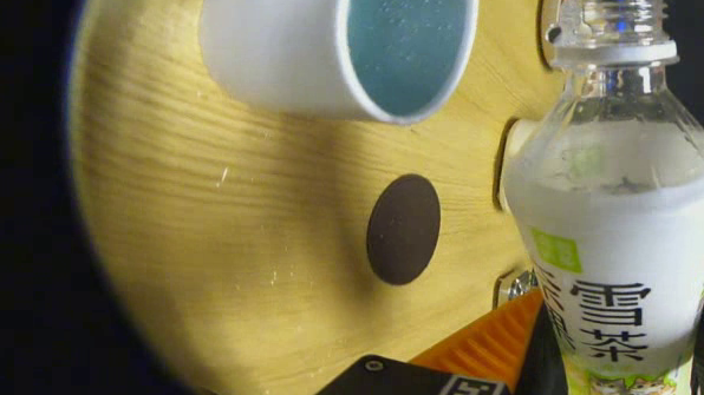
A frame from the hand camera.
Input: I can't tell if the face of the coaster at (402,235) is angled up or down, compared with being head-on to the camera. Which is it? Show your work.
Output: Normal (right, down, forward): x=0.69, y=0.20, z=-0.70
Result: down
